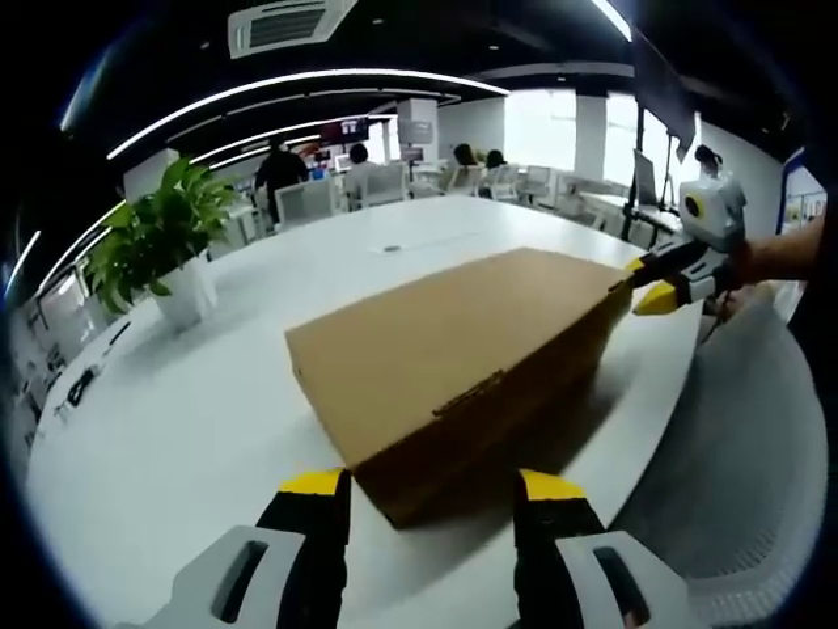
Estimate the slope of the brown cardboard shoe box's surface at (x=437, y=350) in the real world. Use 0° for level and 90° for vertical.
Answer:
4 deg
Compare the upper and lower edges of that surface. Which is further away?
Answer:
the upper edge
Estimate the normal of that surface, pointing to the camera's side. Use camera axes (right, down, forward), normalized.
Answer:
(-0.11, -0.86, -0.50)
